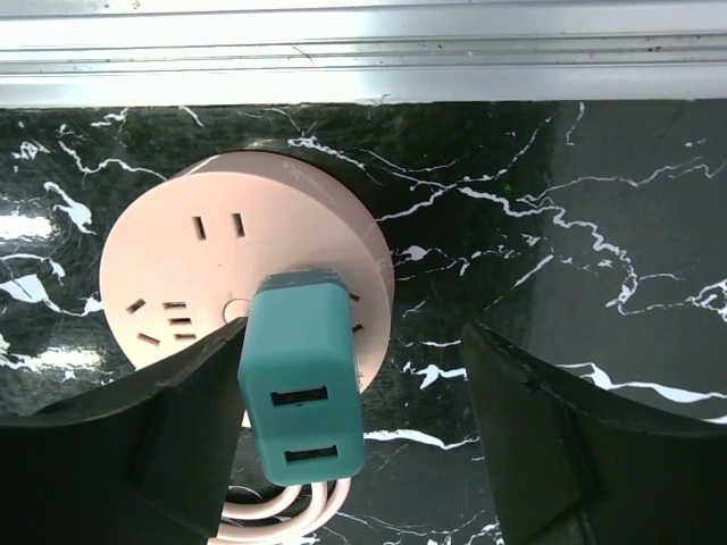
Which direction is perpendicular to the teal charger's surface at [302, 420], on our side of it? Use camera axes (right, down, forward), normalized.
[0.07, 0.35, -0.93]
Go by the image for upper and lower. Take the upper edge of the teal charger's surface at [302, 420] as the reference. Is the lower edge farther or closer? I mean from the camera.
Farther.
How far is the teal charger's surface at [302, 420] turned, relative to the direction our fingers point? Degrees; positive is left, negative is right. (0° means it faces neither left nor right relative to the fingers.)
-5
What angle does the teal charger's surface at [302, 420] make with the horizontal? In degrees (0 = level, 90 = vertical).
10 deg.
